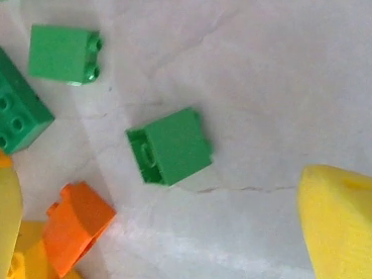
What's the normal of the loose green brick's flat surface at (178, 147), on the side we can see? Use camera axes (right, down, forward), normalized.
(0.47, -0.05, -0.88)
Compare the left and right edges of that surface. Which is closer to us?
left
